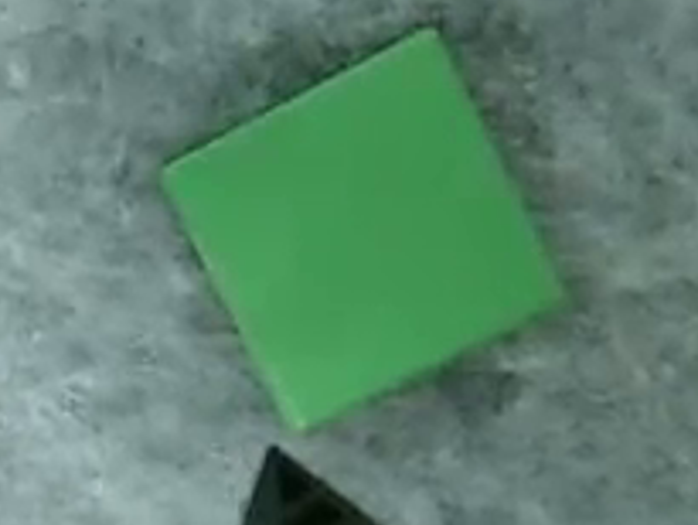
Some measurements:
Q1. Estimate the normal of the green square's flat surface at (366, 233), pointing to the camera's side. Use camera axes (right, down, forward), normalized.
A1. (0.17, 0.07, -0.98)

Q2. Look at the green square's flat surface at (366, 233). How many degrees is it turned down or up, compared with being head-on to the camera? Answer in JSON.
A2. {"direction": "down", "degrees": 3}

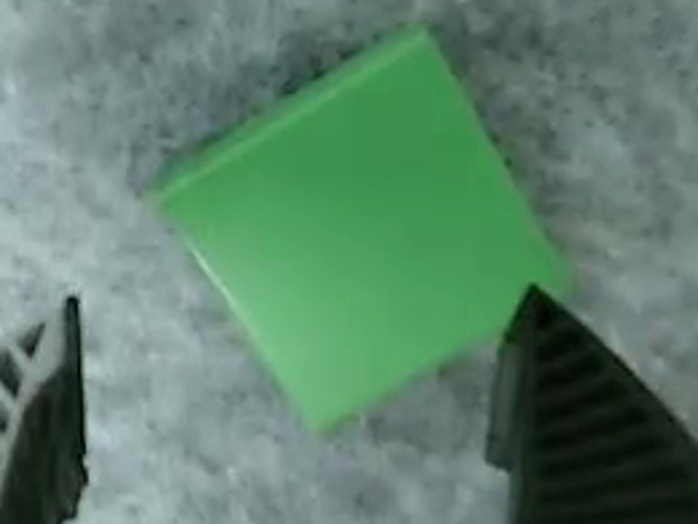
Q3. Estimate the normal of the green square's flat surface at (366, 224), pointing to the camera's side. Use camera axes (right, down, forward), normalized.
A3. (0.13, 0.34, -0.93)

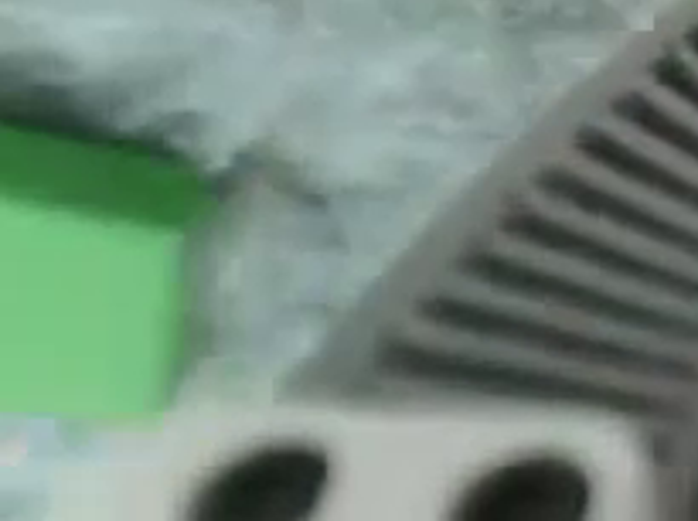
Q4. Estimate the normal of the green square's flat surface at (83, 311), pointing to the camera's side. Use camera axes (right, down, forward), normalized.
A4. (-0.24, 0.76, -0.60)

